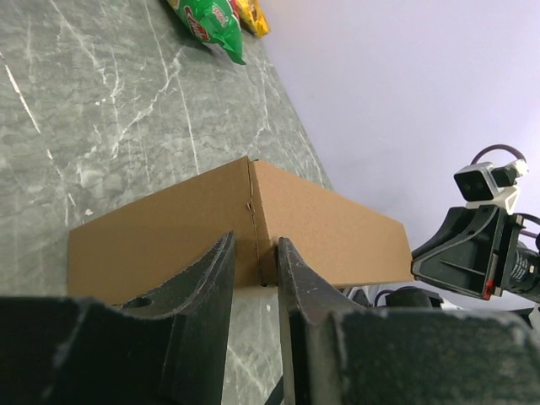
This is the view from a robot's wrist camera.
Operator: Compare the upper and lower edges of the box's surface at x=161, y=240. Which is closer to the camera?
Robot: the lower edge
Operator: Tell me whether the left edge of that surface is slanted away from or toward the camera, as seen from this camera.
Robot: away from the camera
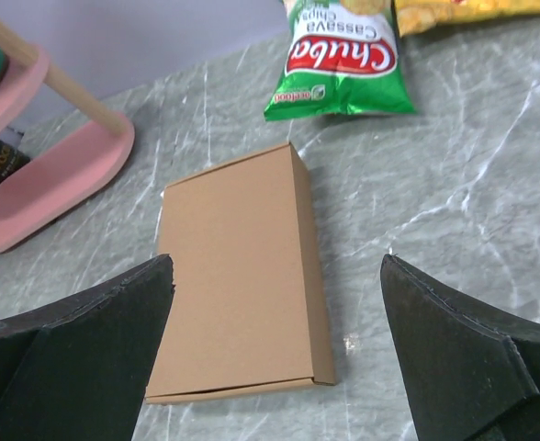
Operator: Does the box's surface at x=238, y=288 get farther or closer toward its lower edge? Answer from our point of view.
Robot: closer
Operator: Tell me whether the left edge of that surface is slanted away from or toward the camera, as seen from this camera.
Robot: away from the camera
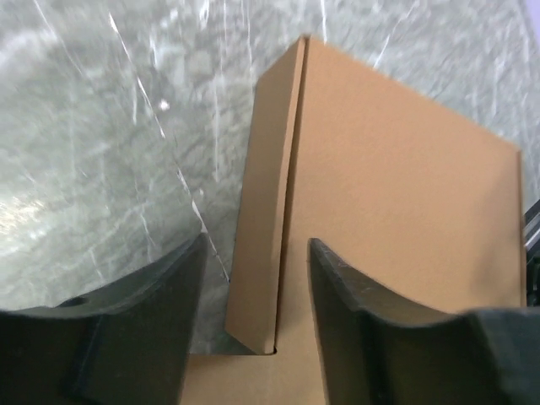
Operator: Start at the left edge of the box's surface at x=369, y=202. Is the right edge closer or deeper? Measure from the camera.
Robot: deeper
